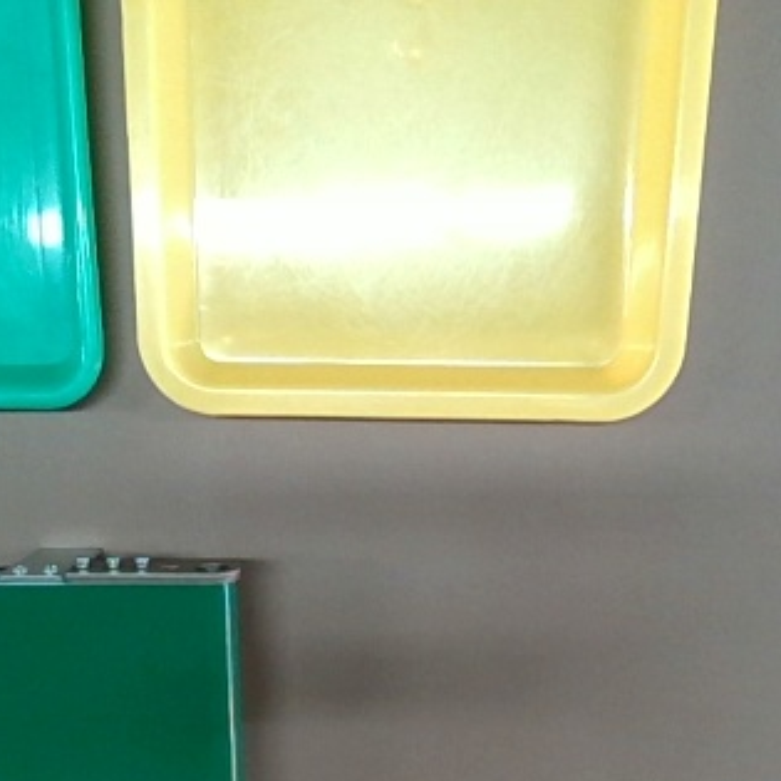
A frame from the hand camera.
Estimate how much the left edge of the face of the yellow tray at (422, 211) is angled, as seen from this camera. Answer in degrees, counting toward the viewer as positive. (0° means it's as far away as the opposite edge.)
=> 1
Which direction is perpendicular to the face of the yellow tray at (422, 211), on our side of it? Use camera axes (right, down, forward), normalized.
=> [-0.01, 0.06, -1.00]
